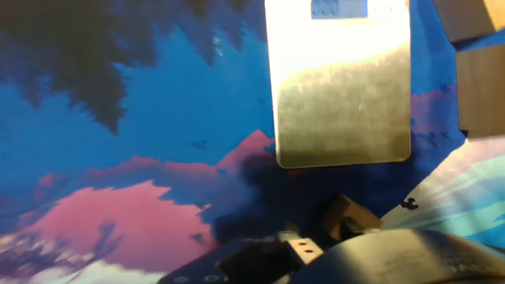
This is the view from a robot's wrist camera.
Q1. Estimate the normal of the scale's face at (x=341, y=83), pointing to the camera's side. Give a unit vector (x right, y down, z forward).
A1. [0.06, 0.14, -0.99]

